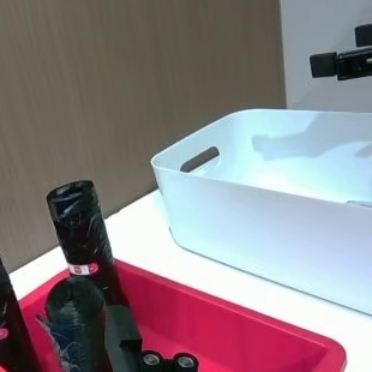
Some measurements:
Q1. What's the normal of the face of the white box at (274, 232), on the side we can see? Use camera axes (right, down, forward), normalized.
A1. x=-0.62, y=0.48, z=-0.62

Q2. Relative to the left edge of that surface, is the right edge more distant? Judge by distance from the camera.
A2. No.

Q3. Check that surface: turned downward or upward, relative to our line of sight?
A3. Down.

